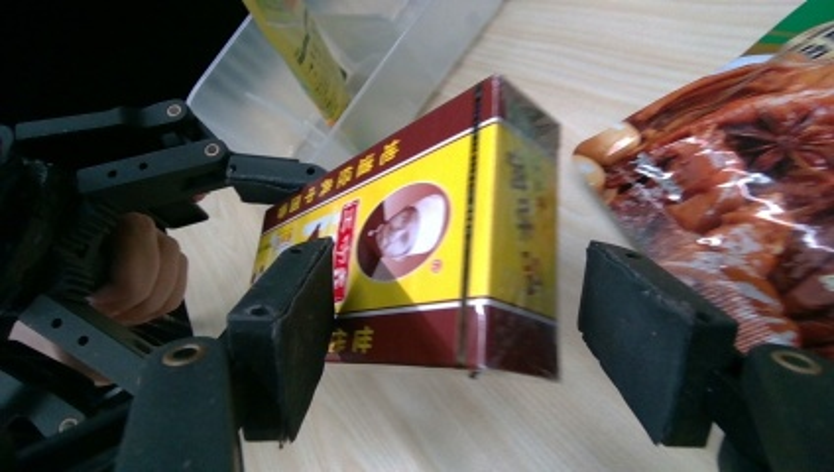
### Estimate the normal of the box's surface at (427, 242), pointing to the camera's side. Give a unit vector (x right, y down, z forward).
x=-0.72, y=-0.28, z=-0.64

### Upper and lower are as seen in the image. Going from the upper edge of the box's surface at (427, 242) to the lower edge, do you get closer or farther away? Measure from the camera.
Closer.

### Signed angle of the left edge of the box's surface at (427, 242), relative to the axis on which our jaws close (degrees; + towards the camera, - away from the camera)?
-46

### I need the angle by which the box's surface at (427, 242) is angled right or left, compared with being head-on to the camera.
47 degrees left.

